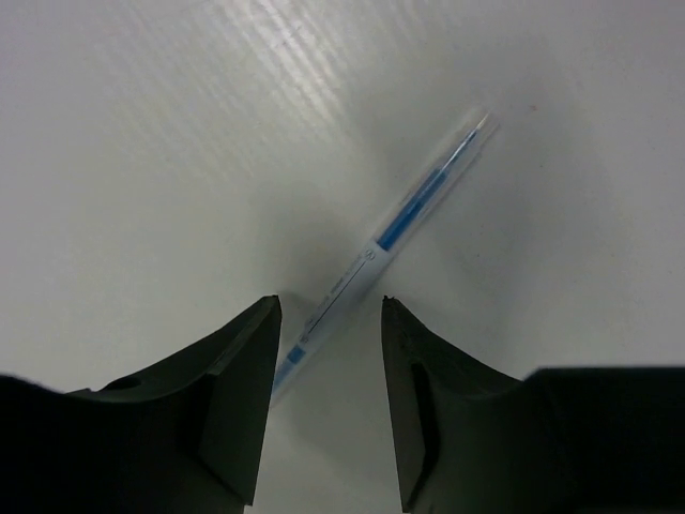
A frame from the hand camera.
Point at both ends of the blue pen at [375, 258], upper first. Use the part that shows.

[491, 115] and [262, 397]

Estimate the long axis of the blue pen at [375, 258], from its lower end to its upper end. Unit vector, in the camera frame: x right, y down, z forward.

x=0.58, y=-0.75, z=-0.32

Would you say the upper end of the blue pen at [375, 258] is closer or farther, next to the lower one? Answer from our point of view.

Closer

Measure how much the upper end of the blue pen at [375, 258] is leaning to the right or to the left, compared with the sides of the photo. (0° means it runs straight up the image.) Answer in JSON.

{"direction": "right", "degrees": 39}

